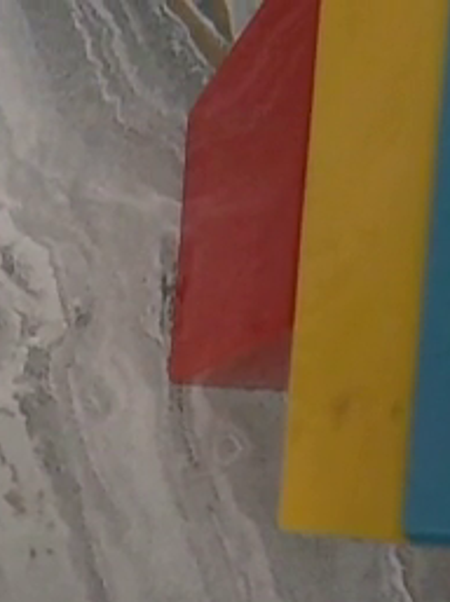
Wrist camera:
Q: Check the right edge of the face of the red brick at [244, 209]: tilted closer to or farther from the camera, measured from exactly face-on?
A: closer
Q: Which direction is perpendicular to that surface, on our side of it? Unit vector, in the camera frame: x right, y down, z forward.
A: [-0.95, -0.03, -0.30]
